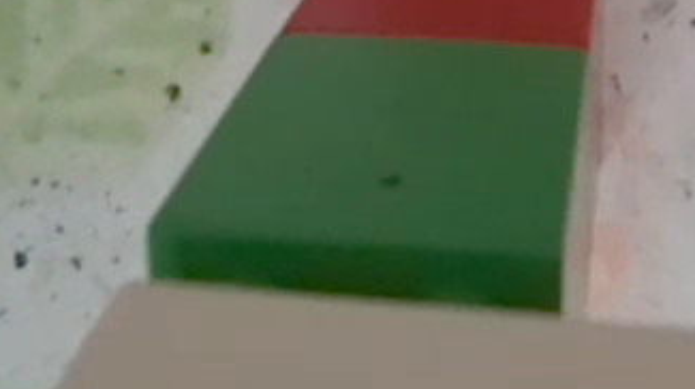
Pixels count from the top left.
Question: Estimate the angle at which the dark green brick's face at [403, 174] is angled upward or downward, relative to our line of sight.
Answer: up by 59°

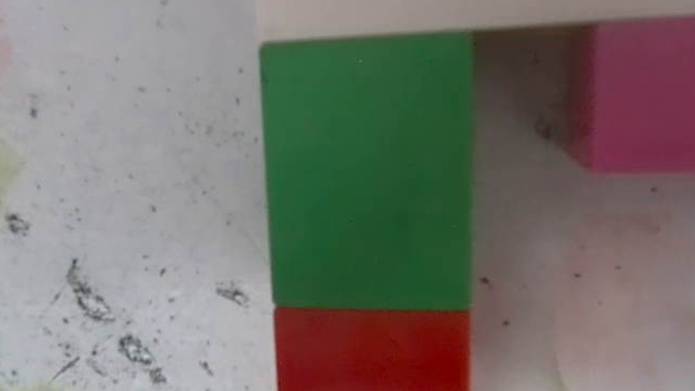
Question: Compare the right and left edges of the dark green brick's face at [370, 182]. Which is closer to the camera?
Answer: right

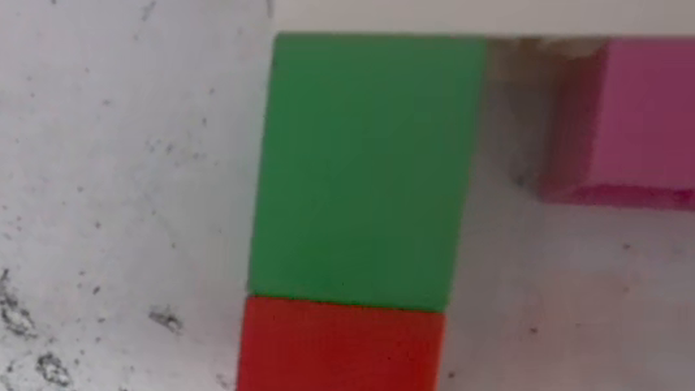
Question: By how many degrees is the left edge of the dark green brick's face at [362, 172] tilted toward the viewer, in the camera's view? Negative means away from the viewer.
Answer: 1

